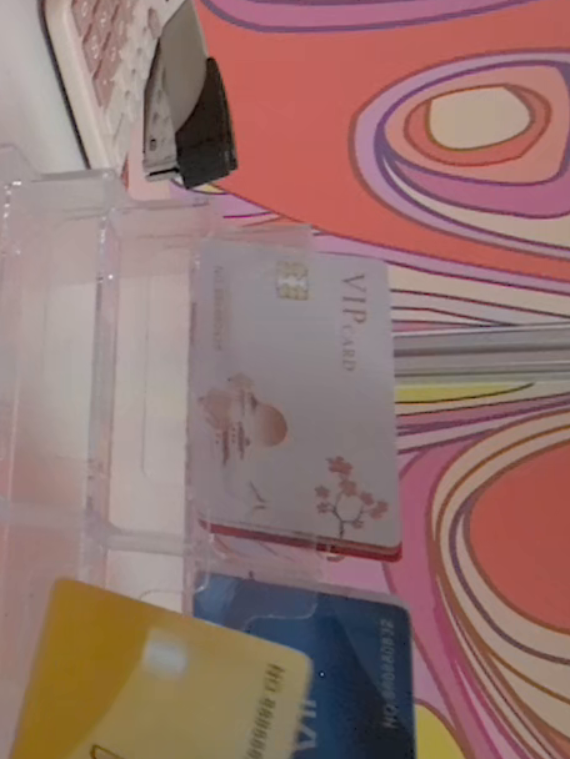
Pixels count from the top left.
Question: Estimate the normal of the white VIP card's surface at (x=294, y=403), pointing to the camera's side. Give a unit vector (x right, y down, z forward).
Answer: x=0.52, y=-0.13, z=-0.85

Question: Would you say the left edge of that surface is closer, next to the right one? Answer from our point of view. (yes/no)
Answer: yes

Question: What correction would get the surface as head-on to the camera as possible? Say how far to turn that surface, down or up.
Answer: turn it down by 7°

